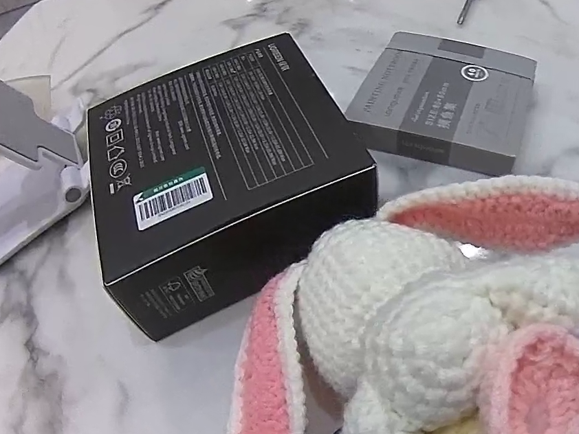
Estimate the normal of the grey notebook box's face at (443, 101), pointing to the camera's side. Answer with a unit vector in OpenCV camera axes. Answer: [-0.16, -0.60, -0.78]
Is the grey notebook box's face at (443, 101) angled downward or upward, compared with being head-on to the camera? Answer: Up.
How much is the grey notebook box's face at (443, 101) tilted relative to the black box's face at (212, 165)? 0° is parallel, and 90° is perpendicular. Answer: 0°.
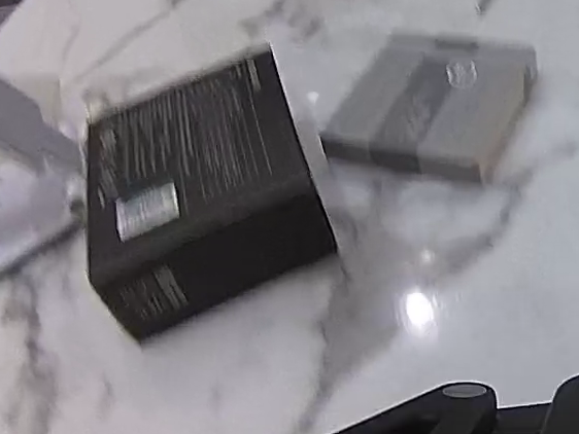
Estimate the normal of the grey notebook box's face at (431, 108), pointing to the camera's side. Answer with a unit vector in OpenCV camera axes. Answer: [-0.32, -0.65, -0.69]
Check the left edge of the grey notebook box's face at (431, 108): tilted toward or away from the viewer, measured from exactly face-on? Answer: Away.
